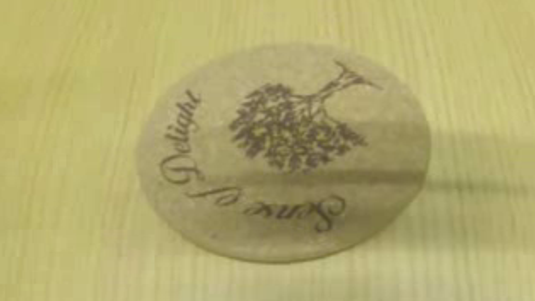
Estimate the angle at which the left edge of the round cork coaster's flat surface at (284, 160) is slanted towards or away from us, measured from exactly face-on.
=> 4° away
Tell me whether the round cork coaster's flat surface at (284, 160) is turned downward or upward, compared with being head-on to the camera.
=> up
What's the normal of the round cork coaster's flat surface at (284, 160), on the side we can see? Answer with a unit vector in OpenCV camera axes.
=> x=-0.08, y=-0.60, z=-0.80
